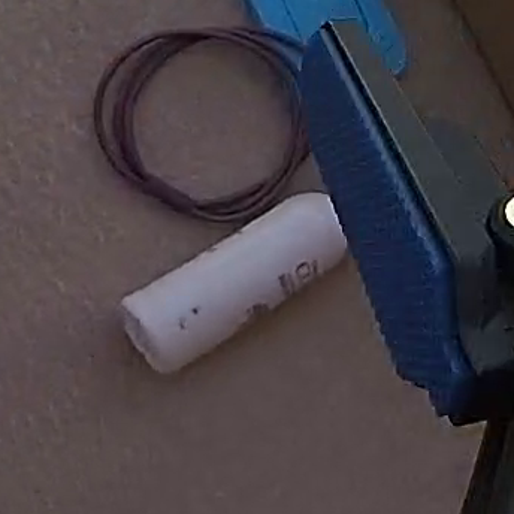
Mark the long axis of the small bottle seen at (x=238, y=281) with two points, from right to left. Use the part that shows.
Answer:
(x=338, y=208) and (x=133, y=349)
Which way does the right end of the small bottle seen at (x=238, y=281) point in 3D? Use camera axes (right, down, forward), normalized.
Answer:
[0.76, -0.55, 0.35]
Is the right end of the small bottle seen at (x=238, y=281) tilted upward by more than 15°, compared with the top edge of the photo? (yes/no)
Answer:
yes
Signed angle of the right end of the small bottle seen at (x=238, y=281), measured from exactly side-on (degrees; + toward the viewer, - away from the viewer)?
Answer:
-19
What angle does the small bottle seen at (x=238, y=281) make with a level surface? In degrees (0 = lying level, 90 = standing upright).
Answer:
1°
